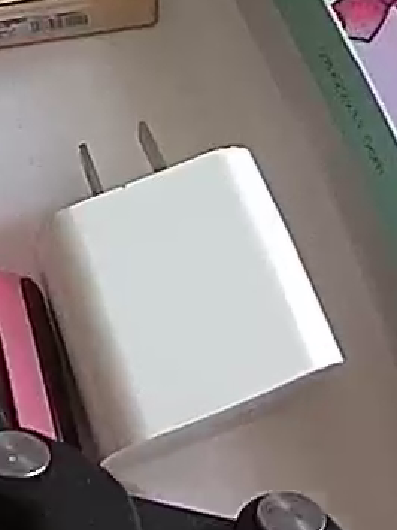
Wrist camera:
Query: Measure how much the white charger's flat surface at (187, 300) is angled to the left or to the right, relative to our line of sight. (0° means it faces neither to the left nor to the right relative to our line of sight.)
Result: 5° right
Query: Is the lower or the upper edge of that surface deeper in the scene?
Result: upper
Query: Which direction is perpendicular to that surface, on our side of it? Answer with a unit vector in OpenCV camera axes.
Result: x=0.10, y=-0.34, z=-0.93
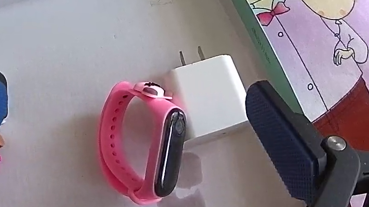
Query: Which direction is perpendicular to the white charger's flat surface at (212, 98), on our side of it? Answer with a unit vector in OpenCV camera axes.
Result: x=0.01, y=-0.33, z=-0.94
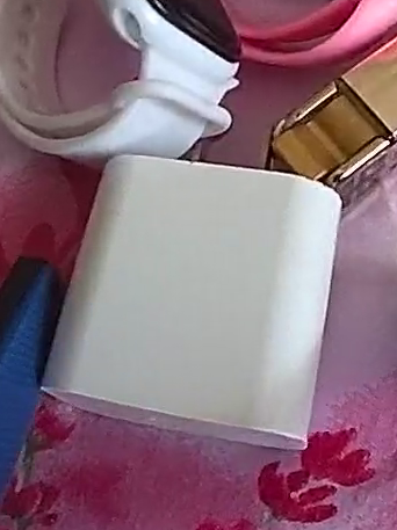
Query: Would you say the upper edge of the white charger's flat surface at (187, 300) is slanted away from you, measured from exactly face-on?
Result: yes
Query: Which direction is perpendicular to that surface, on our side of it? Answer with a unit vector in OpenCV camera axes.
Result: x=-0.18, y=-0.30, z=-0.94
